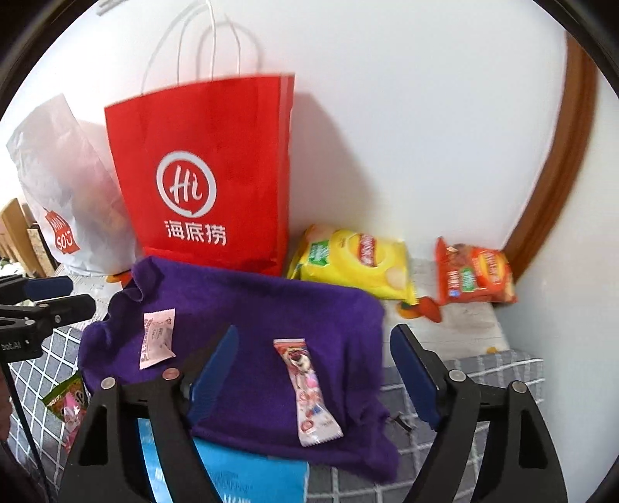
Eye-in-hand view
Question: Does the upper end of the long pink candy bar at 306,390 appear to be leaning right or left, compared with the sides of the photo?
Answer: Left

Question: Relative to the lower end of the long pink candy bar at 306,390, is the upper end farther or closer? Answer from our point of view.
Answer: Farther

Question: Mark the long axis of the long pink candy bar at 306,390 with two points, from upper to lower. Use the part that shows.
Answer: 290,335 and 322,443

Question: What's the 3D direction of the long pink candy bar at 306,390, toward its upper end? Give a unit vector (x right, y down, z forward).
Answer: [-0.25, -0.55, 0.79]

